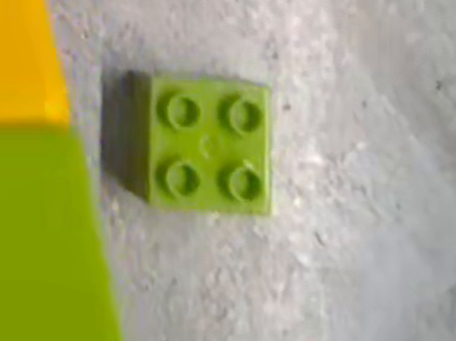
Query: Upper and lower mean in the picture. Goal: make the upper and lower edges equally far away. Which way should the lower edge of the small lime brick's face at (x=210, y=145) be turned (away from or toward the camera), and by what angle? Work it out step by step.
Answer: Normal (right, down, forward): x=0.27, y=0.17, z=-0.95
Result: turn it 9 deg toward the camera
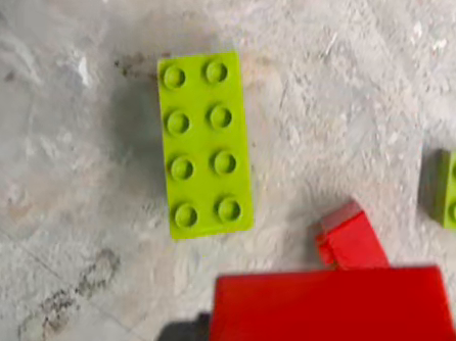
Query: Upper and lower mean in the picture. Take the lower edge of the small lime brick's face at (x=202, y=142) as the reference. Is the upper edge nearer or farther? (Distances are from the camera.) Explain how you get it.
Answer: Normal (right, down, forward): x=-0.06, y=0.18, z=-0.98
Result: nearer
